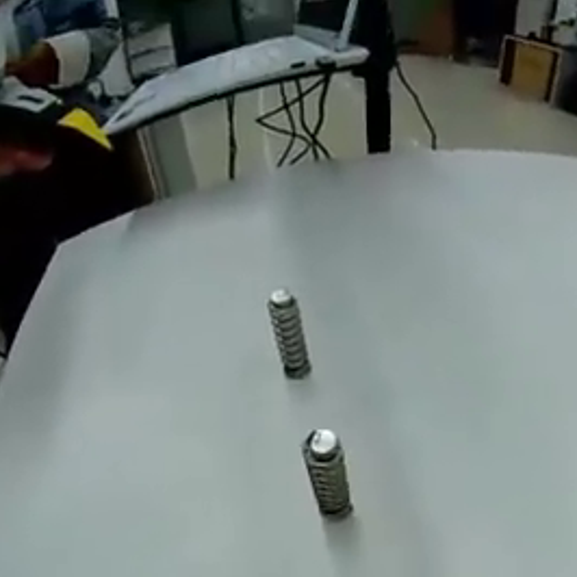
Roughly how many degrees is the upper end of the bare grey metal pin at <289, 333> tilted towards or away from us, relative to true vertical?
1 deg towards
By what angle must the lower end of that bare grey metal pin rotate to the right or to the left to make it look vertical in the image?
turn it 13 deg left
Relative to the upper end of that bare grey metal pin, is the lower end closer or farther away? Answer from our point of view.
farther away
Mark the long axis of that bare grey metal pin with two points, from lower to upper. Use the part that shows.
<299, 377> and <278, 289>
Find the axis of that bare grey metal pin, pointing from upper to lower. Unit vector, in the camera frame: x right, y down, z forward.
[0.18, 0.80, 0.58]
